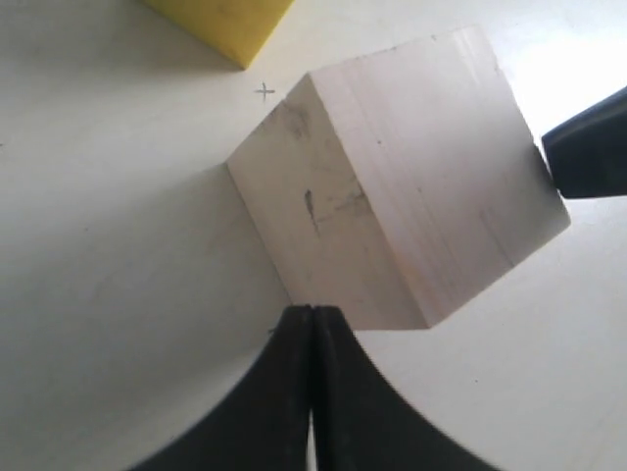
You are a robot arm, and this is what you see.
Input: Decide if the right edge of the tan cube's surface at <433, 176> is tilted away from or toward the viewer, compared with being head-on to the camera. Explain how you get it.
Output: Normal (right, down, forward): (0.43, -0.20, -0.88)
Result: away
